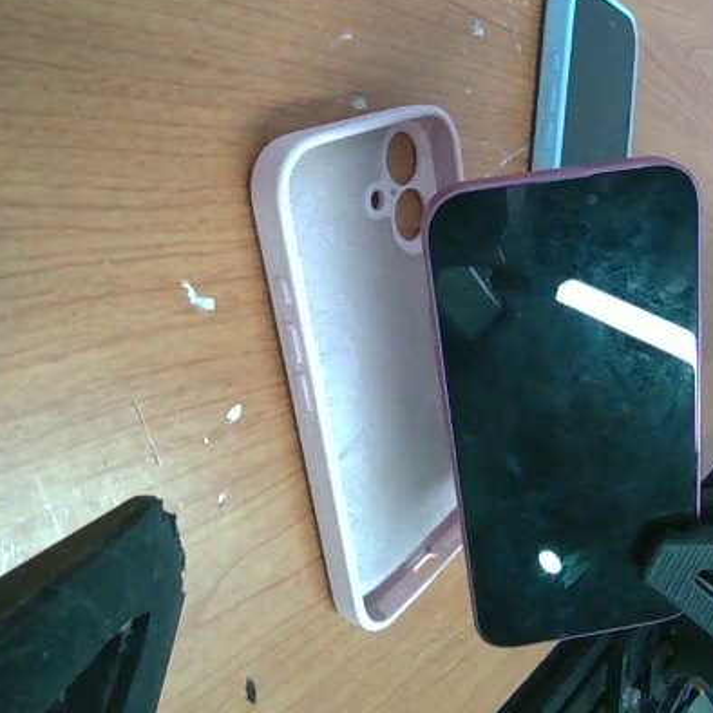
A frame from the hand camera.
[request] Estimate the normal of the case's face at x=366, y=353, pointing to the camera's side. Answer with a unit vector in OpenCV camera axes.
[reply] [0.73, 0.18, -0.66]
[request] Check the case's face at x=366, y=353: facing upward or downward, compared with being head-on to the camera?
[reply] Down
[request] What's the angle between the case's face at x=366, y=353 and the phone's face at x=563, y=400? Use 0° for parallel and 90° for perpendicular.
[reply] 48°
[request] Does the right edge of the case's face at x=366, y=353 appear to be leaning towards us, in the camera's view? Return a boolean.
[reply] False
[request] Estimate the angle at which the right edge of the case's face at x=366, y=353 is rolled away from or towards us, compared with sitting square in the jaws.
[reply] Away by 55°
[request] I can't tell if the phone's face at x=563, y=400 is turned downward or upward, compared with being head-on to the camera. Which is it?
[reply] Down
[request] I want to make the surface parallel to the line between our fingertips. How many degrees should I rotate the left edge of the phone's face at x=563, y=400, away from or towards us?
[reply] Turn it away from us by 7°
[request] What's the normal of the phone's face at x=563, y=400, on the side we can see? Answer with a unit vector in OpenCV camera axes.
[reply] [-0.01, 0.41, -0.91]
